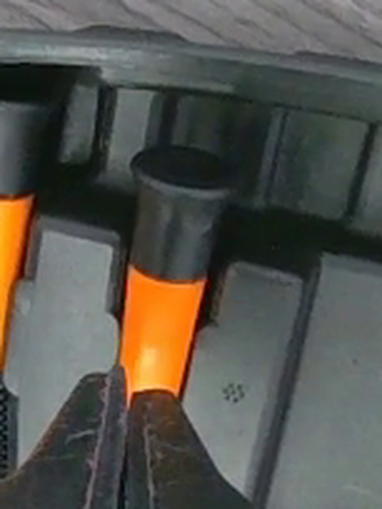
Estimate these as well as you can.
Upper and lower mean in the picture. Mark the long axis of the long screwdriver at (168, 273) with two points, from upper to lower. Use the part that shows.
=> (189, 147) and (147, 398)
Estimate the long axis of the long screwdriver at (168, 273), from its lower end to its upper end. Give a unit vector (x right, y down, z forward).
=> (0.16, -0.89, -0.43)
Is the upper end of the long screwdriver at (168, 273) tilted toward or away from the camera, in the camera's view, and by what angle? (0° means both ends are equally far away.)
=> 27° toward the camera
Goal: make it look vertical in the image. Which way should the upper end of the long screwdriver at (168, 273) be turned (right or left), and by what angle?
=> Turn it 10° left
